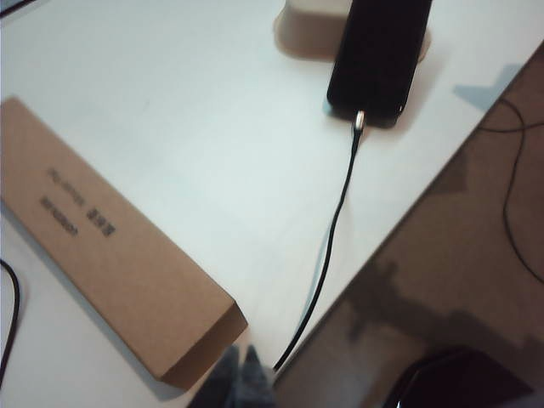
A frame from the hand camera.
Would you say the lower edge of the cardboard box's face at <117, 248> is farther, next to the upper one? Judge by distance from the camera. no
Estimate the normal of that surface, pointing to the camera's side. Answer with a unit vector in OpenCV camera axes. (-0.04, -0.49, -0.87)
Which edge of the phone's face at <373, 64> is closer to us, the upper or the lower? lower
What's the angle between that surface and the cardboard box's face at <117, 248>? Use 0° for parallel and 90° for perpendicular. 22 degrees
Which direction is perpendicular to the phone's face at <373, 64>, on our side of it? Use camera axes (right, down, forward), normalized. (-0.14, -0.14, -0.98)
